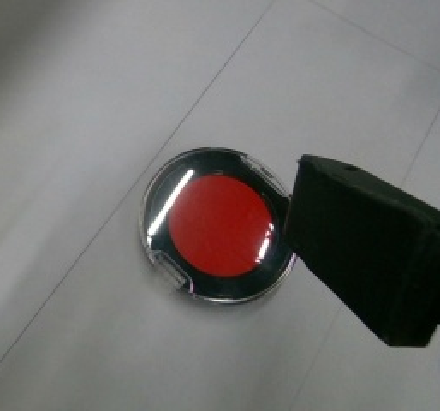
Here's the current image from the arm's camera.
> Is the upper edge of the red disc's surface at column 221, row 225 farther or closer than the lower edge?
Farther
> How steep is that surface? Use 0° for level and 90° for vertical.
0°
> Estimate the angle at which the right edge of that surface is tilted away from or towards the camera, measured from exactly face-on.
Away by 19°
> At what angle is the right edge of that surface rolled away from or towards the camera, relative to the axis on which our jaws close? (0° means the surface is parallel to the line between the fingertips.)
Away by 2°
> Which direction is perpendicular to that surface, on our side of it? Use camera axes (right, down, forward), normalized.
[0.31, -0.30, -0.90]
